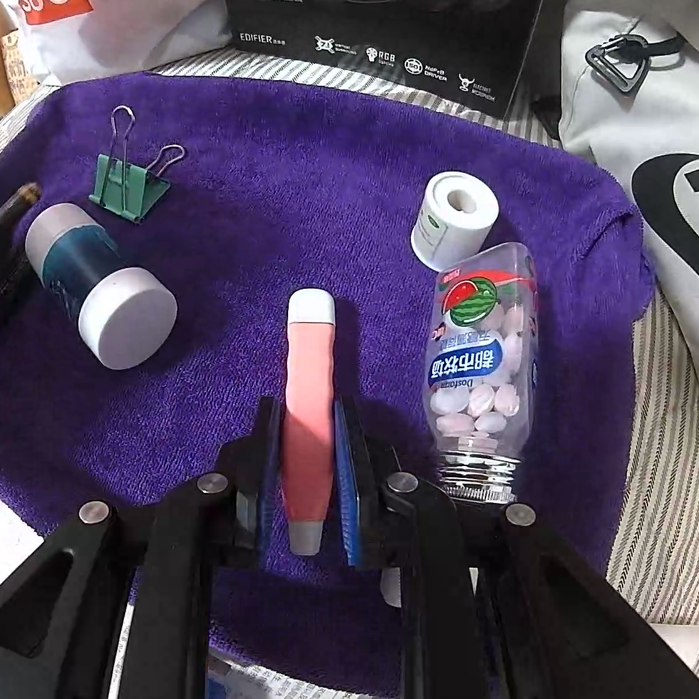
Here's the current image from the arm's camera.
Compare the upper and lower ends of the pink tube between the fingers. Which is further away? the upper end
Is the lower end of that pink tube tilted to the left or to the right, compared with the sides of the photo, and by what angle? 2° to the left
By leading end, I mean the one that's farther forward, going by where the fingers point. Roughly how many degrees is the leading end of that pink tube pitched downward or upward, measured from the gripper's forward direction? 51° upward
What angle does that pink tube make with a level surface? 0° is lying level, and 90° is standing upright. 2°
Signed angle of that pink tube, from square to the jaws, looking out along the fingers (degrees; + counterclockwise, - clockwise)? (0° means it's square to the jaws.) -3
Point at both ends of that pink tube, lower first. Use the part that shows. (x=303, y=556) and (x=314, y=289)
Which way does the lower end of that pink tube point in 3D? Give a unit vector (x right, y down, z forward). x=0.00, y=0.95, z=-0.33
